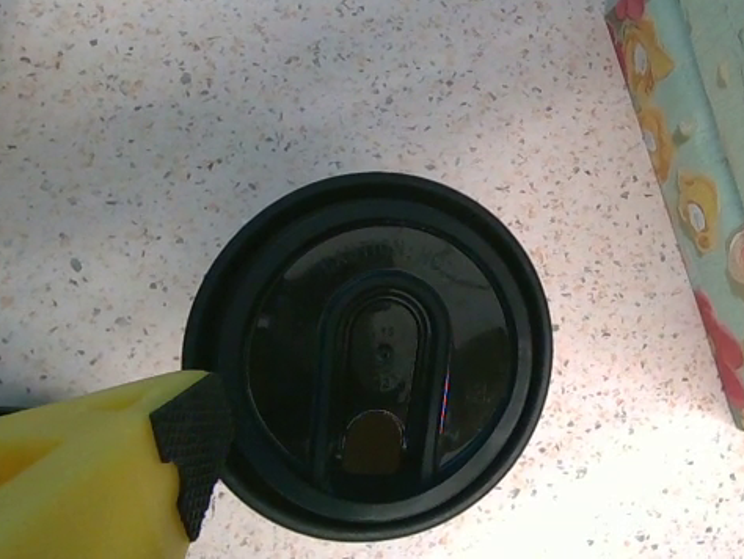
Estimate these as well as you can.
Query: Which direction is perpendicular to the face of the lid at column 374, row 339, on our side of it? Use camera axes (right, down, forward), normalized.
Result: [0.00, 0.01, -1.00]
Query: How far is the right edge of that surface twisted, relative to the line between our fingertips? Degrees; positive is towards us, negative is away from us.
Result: -12
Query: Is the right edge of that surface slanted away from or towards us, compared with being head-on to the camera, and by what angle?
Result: 0 degrees
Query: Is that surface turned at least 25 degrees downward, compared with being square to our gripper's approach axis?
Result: no
